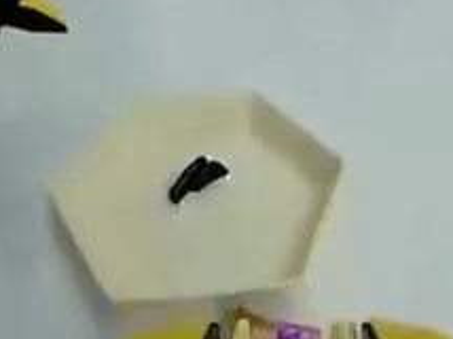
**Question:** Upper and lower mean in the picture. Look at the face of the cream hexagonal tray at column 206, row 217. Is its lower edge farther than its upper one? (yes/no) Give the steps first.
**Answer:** Normal (right, down, forward): [-0.02, -0.71, -0.71]
Result: No

